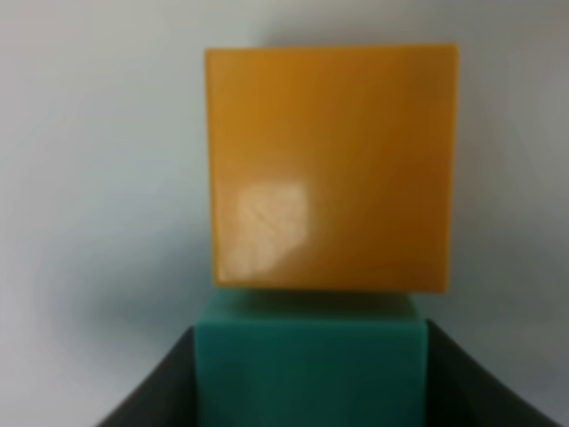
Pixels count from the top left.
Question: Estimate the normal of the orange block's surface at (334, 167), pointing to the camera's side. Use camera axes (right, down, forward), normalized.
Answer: [-0.12, 0.13, -0.98]

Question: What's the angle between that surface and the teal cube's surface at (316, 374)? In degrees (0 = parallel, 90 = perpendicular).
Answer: 2 degrees

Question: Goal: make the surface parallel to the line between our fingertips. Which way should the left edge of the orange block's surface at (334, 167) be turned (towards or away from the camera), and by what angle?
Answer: turn it 7 degrees towards the camera

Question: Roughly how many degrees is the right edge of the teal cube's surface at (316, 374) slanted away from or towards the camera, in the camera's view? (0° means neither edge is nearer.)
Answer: 2 degrees towards

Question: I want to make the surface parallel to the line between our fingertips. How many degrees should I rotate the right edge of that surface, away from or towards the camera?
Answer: turn it 5 degrees away from the camera

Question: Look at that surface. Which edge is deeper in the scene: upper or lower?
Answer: lower

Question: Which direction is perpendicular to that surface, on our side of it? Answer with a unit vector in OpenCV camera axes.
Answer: [-0.08, 0.12, -0.99]

